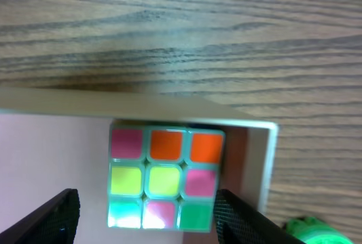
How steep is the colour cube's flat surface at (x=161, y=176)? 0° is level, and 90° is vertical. 2°
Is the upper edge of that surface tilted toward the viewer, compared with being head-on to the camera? yes
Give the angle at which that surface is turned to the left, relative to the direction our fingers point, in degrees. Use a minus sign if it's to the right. 0
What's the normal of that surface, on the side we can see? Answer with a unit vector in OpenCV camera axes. x=0.16, y=0.22, z=-0.96
